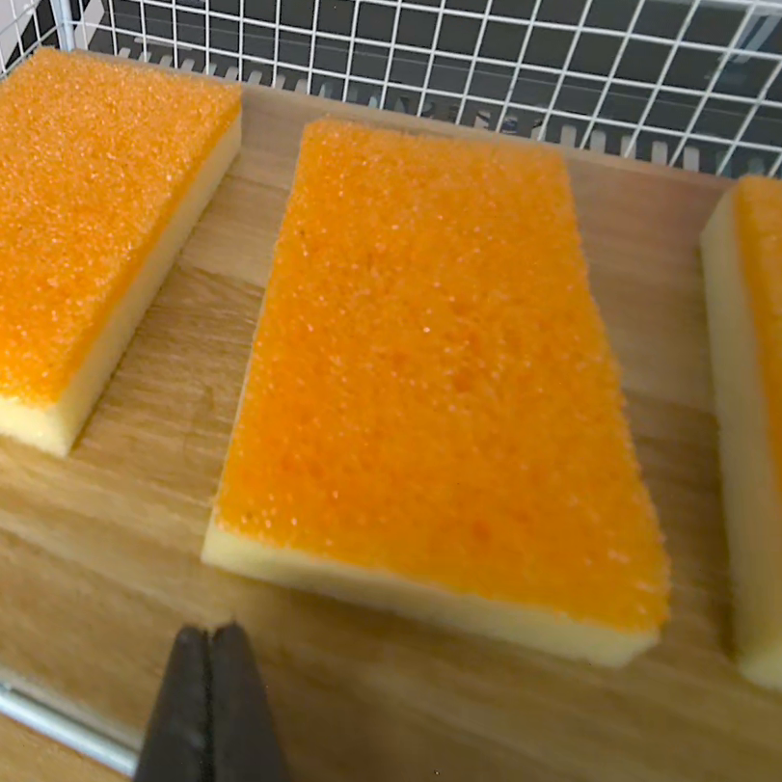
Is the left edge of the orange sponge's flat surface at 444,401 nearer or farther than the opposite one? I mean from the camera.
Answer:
nearer
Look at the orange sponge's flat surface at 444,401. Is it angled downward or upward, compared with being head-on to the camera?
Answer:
up
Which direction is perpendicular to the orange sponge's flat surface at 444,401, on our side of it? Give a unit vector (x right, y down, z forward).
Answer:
(0.19, -0.61, -0.77)
